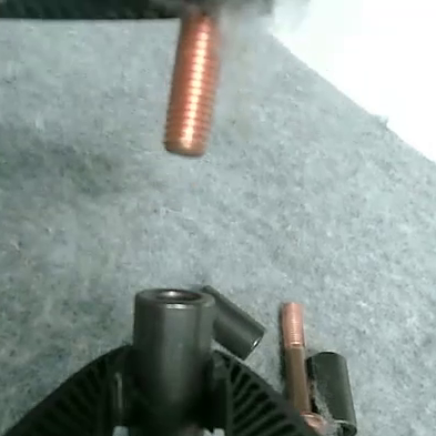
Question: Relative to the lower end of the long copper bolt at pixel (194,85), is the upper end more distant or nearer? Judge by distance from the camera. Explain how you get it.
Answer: Ends: upper (202,8); lower (187,155)
Axis, lower to upper (right, down, forward): [0.11, -0.99, 0.07]
Result: More distant

